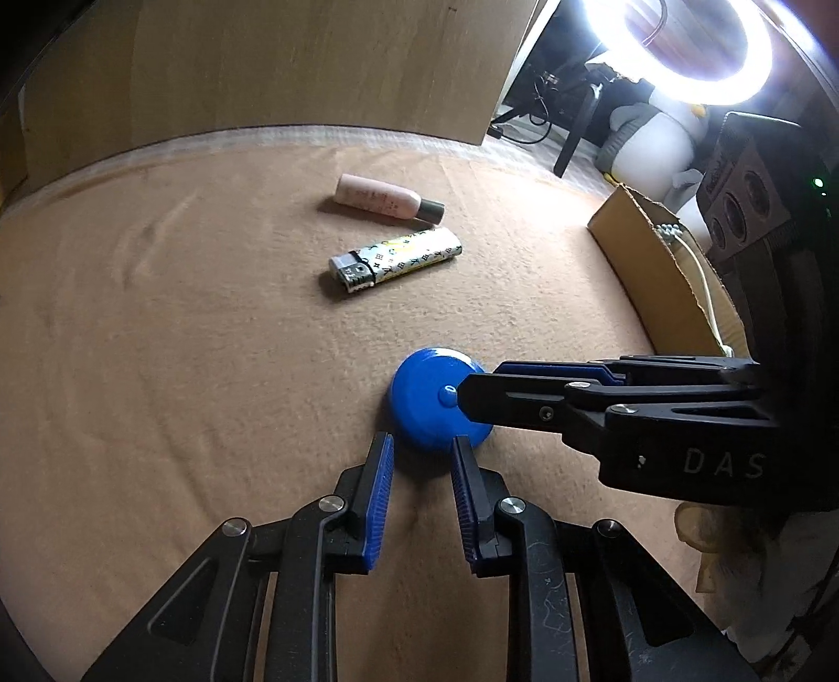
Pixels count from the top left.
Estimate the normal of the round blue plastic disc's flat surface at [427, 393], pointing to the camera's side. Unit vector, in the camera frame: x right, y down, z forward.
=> (0.17, -0.45, -0.88)
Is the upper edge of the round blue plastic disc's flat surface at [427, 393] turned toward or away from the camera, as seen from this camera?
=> away
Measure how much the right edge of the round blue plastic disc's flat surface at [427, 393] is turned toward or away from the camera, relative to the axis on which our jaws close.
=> away by 9 deg
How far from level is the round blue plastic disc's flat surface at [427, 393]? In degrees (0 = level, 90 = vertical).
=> 8 deg
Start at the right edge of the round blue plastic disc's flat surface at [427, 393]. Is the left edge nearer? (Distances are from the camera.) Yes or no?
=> yes
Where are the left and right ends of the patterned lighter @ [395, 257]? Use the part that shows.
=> [333, 279] and [459, 237]
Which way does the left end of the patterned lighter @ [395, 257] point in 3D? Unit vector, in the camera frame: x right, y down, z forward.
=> (-0.77, 0.40, -0.50)
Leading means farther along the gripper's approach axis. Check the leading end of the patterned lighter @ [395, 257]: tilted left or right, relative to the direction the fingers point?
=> right
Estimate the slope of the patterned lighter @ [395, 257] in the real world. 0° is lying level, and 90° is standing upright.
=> 0 deg
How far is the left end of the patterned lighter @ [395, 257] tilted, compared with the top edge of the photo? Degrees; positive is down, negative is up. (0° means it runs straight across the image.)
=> 18
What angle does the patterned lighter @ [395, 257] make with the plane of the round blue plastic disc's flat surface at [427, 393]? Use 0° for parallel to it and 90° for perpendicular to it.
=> 7 deg
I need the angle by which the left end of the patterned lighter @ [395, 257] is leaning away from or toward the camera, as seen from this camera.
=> toward by 34 deg
